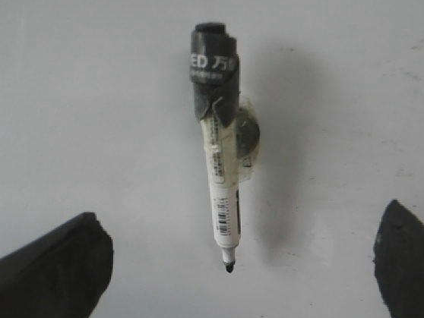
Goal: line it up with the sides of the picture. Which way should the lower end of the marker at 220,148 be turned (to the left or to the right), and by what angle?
Turn it to the left by 5°.
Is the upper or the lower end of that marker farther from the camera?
The lower end.
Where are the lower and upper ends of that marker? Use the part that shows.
231,272 and 209,22
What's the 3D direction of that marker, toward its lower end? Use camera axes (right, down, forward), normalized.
(0.09, 0.87, 0.49)
